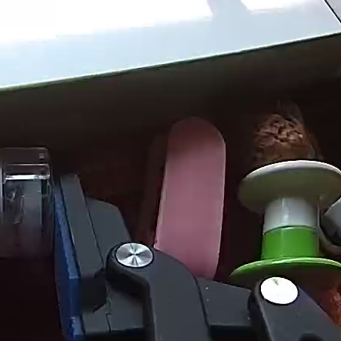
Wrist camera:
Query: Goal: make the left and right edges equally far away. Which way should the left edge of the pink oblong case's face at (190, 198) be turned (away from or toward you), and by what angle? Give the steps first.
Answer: Normal (right, down, forward): (0.39, -0.31, -0.87)
Result: turn it away from me by 27 degrees
